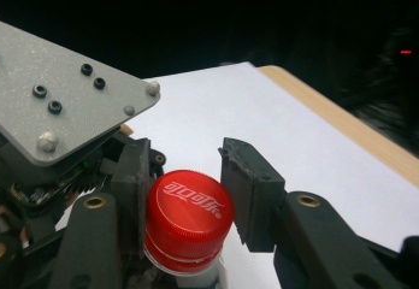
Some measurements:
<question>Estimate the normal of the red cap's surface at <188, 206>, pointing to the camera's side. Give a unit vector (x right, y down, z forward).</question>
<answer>(0.22, -0.76, -0.62)</answer>
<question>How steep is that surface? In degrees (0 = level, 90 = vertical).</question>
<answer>5 deg</answer>
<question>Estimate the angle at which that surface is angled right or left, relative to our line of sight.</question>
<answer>13 deg right</answer>
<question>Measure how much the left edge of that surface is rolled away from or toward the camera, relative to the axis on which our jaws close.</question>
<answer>6 deg toward</answer>
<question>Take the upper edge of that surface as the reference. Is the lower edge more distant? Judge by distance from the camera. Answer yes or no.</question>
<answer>no</answer>
